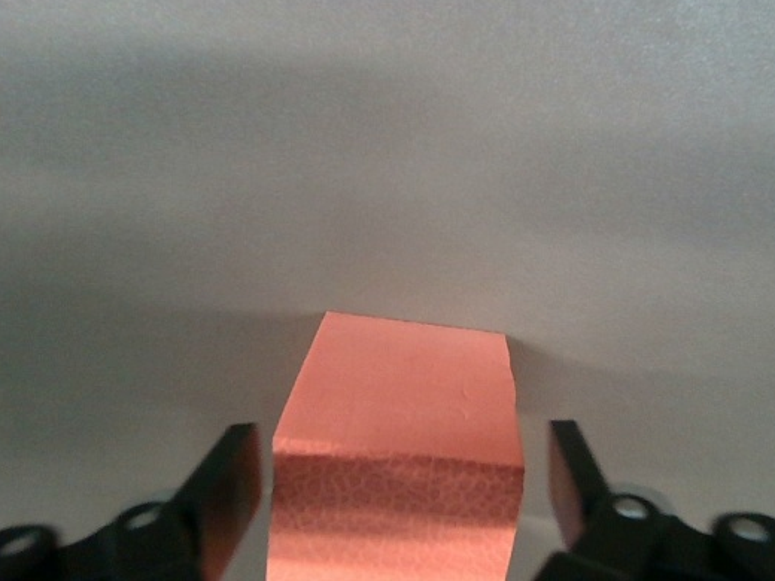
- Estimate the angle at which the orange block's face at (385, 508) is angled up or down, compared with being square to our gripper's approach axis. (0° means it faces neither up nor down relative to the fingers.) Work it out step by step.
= Normal (right, down, forward): x=-0.09, y=0.34, z=-0.94
Fingers: x=0.08, y=-0.22, z=0.97
Result: down by 7°
